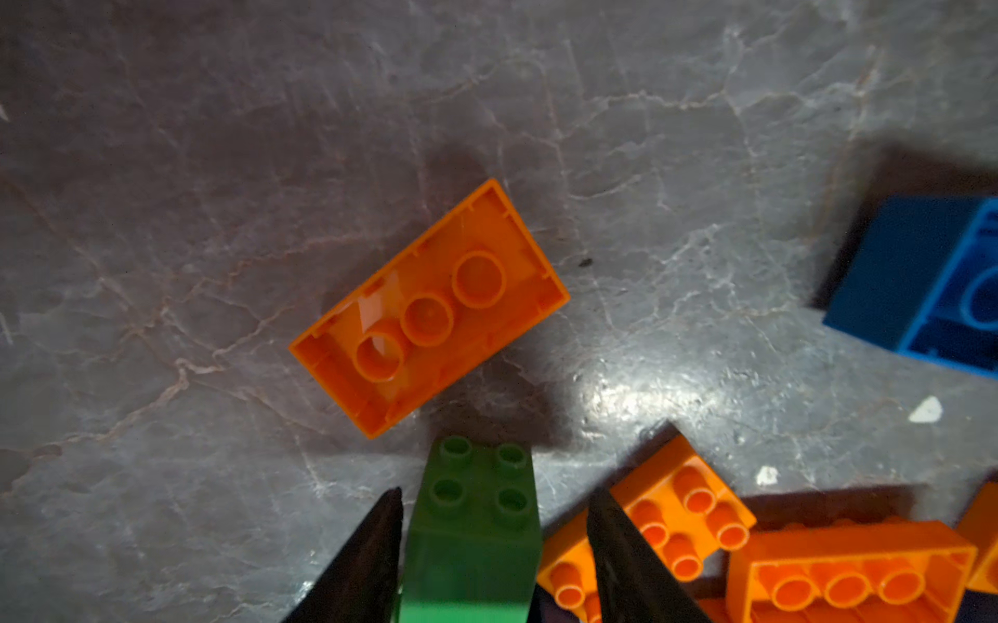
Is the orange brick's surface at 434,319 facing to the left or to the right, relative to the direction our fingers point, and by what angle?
3° left
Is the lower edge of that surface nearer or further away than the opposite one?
further away
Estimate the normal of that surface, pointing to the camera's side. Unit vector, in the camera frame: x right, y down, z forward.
(-0.03, 0.29, -0.96)
